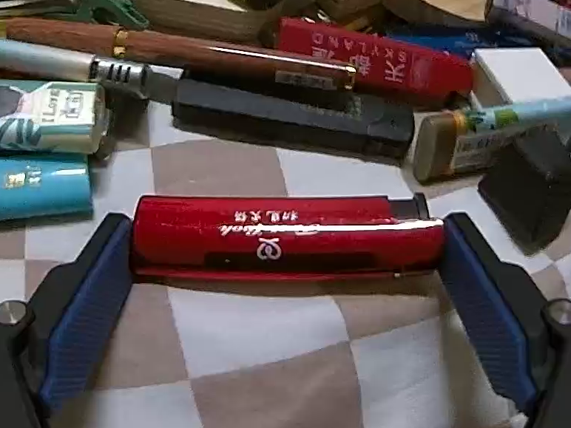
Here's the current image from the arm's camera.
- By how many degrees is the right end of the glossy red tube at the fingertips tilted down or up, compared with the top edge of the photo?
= Up by 1 degree
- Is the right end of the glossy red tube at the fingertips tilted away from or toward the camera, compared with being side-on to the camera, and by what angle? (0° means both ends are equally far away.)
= Away by 2 degrees
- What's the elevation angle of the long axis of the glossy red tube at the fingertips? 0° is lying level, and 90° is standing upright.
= 9 degrees
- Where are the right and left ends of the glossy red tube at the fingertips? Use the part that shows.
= (442, 231) and (132, 237)
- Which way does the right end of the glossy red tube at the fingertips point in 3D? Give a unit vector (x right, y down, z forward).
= [1.00, -0.02, 0.03]
